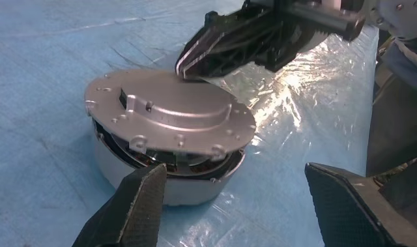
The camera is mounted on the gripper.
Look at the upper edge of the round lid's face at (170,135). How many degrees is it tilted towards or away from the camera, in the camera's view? away from the camera by 51 deg
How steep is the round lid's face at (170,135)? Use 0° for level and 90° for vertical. 9 deg
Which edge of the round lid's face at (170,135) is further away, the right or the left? the right edge
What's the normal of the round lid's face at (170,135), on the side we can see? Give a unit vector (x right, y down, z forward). (0.25, -0.80, -0.55)
